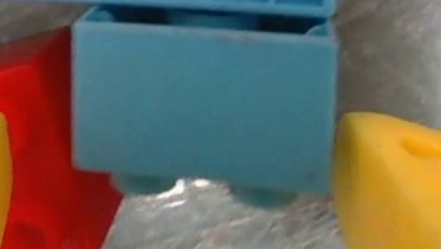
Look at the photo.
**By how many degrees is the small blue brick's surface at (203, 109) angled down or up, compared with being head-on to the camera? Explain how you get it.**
Normal (right, down, forward): (-0.11, 0.39, -0.92)
Result: 22° down

